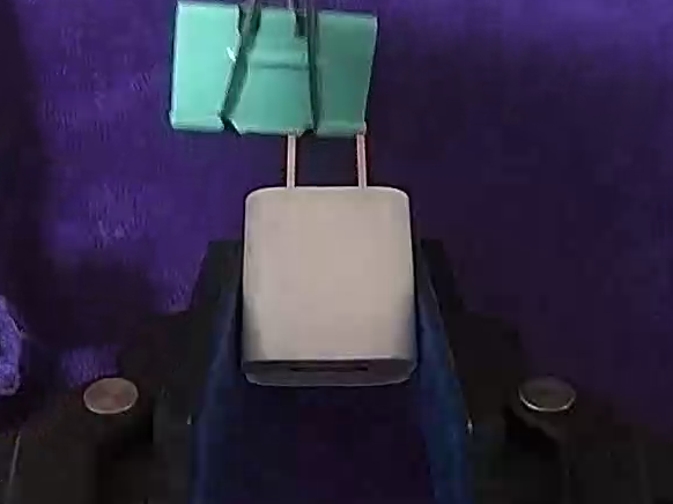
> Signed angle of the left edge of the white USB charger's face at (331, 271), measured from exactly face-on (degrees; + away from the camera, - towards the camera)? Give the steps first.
Normal (right, down, forward): [0.07, -0.37, -0.92]
Result: -4
